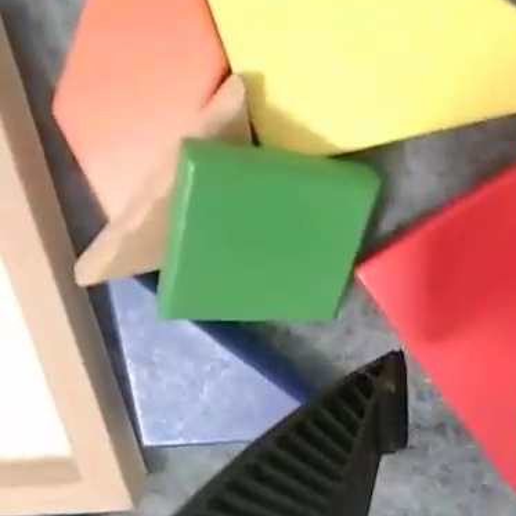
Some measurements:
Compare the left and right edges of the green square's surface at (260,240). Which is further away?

The right edge.

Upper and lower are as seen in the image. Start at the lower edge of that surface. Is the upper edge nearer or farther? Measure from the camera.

Nearer.

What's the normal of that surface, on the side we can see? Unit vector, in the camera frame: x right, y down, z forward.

[0.18, 0.52, -0.84]

